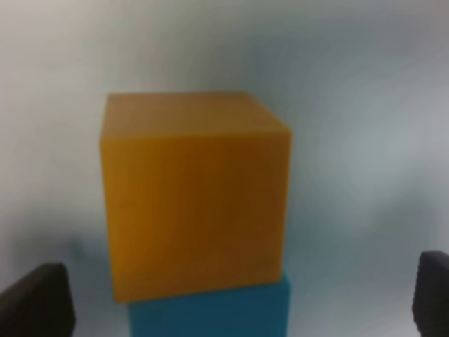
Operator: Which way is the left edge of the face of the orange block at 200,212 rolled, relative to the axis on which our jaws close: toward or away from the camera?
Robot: Toward.
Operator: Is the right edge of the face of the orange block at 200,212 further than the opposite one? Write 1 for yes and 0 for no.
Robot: 1
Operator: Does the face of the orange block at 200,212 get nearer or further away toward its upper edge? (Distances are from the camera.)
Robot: Nearer.
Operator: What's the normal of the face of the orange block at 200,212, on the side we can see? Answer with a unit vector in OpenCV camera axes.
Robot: [0.27, 0.34, -0.90]
